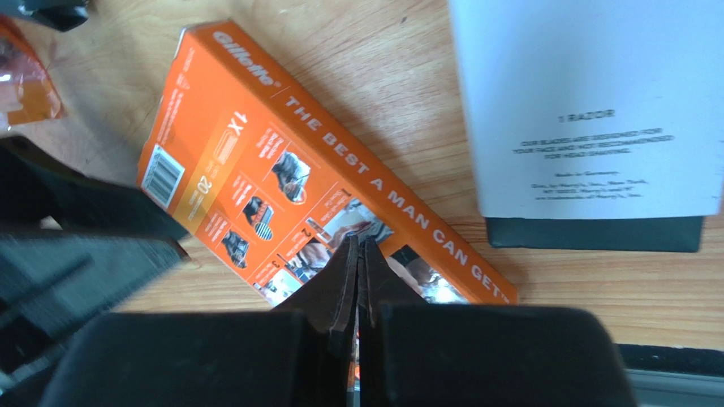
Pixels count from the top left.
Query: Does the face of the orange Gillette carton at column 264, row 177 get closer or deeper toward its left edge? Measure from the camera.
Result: Deeper
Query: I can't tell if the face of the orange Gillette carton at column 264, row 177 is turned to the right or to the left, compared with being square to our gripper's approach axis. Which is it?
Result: Left
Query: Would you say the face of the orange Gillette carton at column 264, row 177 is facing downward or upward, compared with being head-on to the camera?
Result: Down
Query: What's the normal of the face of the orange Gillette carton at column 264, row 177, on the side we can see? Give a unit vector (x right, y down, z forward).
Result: x=-0.37, y=0.50, z=-0.78
